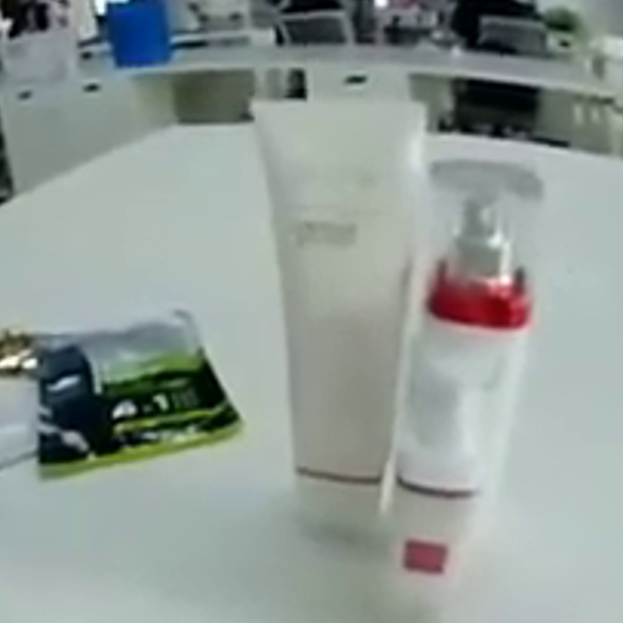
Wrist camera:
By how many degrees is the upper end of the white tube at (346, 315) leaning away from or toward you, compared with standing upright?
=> Away from me by 3 degrees.
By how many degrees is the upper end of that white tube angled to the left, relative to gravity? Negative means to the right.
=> -1
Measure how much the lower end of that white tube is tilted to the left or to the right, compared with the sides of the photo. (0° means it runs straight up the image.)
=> To the left by 1 degree.
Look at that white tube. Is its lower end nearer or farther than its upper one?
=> Farther.
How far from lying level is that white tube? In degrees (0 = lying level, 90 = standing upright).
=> 87 degrees.
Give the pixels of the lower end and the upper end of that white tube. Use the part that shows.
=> (334, 531) and (342, 99)
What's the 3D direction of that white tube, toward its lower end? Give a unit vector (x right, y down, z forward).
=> [0.00, 0.92, 0.40]
